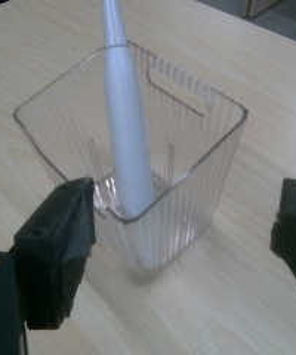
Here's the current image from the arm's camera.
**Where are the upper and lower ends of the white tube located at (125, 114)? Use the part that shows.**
(111, 0) and (138, 216)

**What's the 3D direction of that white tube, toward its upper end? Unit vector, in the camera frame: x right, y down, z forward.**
[-0.12, -0.99, -0.10]

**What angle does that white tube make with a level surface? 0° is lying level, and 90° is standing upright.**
42 deg.

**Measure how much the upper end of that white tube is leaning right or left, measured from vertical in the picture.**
7 deg left.

